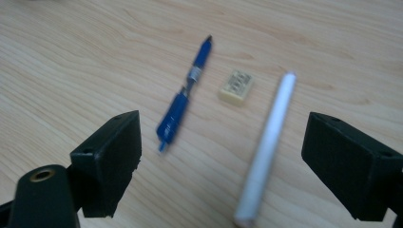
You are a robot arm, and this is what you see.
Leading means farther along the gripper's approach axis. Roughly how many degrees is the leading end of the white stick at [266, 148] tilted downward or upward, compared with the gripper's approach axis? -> 36 degrees up.
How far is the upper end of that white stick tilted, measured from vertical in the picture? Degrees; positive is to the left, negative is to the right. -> -18
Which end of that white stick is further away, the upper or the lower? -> Upper.
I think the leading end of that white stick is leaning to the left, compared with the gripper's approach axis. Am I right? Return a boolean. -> False
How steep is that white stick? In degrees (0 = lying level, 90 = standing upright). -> 2 degrees.
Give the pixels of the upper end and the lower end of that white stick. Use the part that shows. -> [290, 72] and [241, 227]
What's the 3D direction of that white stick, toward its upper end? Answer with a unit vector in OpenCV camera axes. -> x=0.43, y=-0.73, z=0.54
